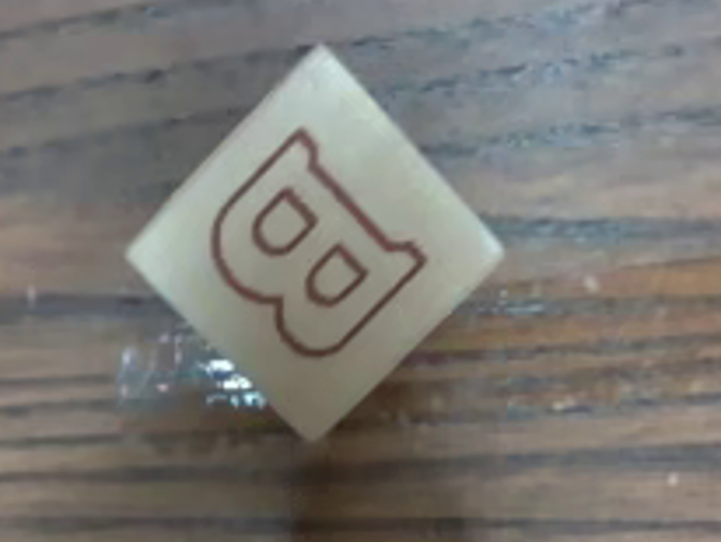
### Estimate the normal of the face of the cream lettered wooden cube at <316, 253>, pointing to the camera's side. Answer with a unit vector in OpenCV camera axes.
[0.02, 0.02, -1.00]

